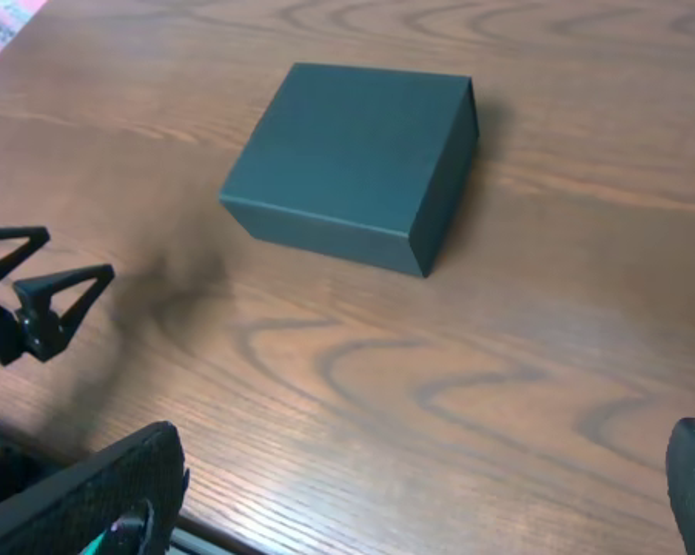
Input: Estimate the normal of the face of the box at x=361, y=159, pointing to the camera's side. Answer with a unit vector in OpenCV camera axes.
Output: x=-0.33, y=-0.41, z=-0.85
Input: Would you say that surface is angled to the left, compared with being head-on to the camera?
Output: Yes
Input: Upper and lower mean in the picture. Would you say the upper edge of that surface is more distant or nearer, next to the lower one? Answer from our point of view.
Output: More distant
